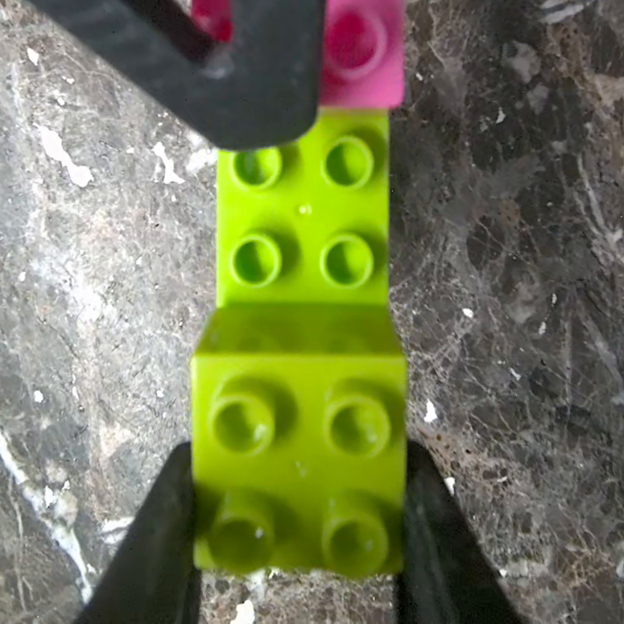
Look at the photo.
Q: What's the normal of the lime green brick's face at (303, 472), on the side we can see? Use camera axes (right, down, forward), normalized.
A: (0.00, 0.22, -0.98)
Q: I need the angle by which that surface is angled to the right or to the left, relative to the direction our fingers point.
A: 2 deg left
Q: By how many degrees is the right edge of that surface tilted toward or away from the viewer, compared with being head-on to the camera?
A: 1 deg toward
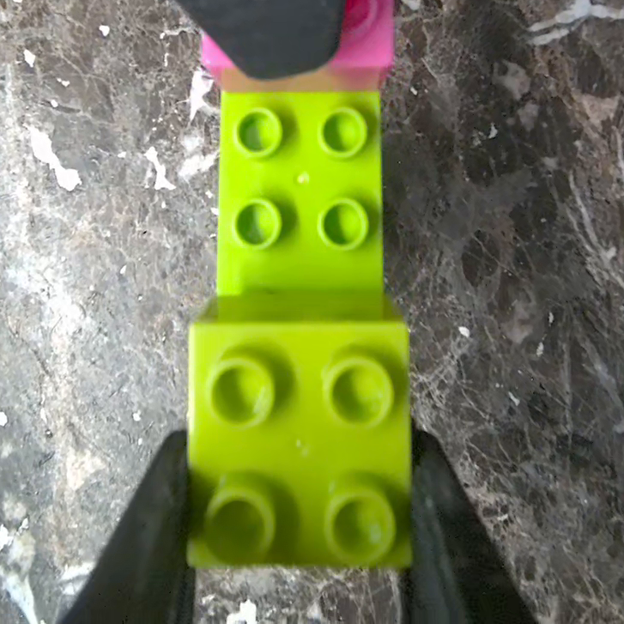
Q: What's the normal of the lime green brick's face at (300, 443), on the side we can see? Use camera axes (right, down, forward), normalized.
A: (0.03, 0.09, -1.00)
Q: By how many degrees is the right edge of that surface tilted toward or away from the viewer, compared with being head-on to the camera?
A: 0 deg
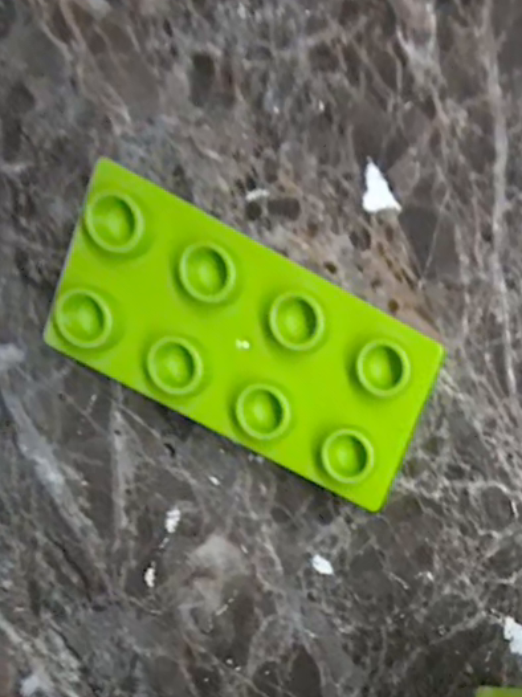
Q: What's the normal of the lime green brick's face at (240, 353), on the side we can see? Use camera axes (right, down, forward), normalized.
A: (-0.30, -0.02, -0.95)
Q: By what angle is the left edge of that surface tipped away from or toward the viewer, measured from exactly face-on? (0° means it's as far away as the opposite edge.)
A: 18 deg away
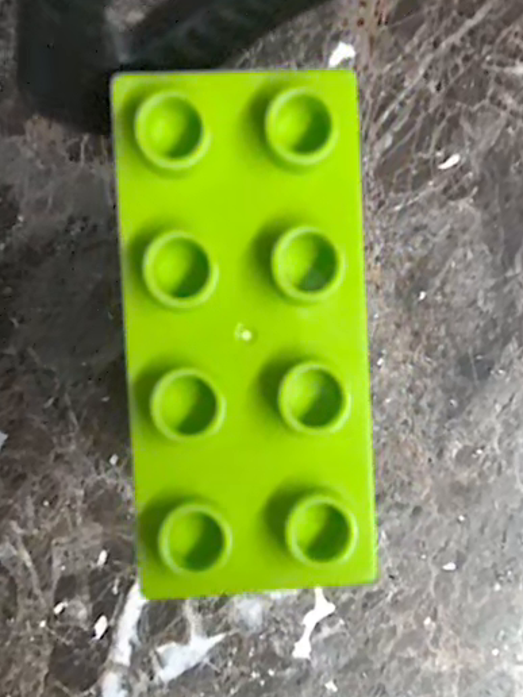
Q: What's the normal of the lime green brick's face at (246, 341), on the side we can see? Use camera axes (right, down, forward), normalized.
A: (0.01, -0.04, -1.00)
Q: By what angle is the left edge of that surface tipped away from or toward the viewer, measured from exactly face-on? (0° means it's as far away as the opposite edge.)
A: 0 deg
